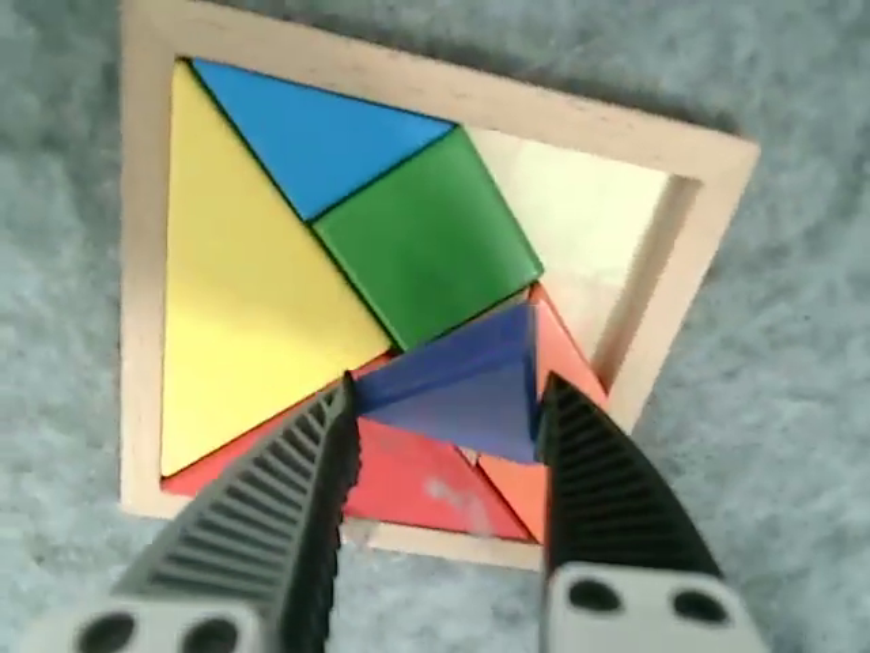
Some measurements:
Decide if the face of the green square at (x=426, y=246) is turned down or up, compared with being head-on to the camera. Down.
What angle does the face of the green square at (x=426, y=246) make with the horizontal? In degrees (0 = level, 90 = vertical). 1 degree.
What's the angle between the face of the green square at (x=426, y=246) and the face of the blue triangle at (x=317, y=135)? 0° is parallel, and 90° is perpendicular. 1 degree.
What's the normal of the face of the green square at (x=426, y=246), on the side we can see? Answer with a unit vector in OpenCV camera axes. [0.04, 0.47, -0.88]
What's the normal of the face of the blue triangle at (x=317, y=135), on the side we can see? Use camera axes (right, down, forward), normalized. [0.03, 0.48, -0.88]
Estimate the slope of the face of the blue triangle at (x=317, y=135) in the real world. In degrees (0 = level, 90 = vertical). 1 degree.
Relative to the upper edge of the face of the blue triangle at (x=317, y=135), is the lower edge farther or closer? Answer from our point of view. Farther.
